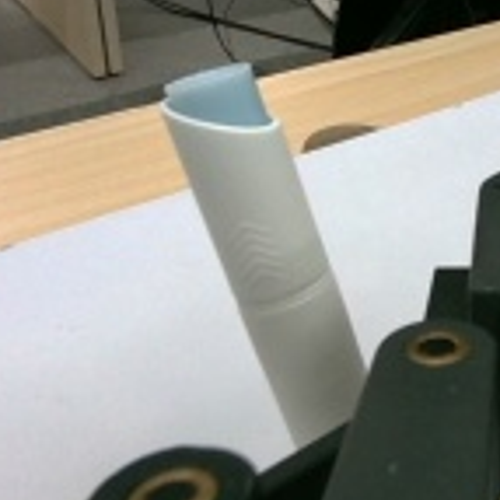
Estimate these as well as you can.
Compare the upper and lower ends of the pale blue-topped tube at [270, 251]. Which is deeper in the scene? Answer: Lower.
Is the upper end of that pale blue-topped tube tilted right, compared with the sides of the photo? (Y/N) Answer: N
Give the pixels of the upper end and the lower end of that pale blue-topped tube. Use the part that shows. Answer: [205, 72] and [334, 429]
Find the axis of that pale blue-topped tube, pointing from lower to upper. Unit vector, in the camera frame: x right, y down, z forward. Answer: x=-0.32, y=-0.88, z=-0.34
